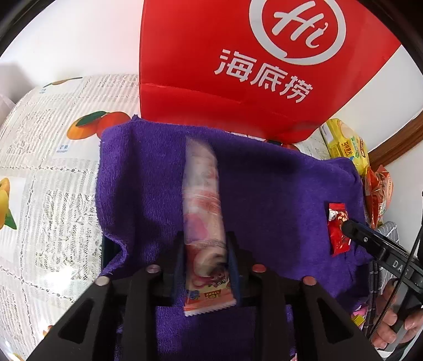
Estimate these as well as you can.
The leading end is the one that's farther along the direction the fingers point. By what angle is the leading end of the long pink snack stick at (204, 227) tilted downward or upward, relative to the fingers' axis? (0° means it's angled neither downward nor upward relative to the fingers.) up by 53 degrees
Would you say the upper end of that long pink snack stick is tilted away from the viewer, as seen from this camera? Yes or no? yes
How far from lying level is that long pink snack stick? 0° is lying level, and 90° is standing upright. 0 degrees
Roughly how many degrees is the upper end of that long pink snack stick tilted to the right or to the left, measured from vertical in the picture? left by 3 degrees
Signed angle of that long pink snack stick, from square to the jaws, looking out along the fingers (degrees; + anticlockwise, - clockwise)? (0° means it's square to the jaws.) 3
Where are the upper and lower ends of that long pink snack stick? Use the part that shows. (200, 137) and (208, 315)
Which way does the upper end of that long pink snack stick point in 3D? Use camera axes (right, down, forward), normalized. x=-0.06, y=-0.90, z=0.43
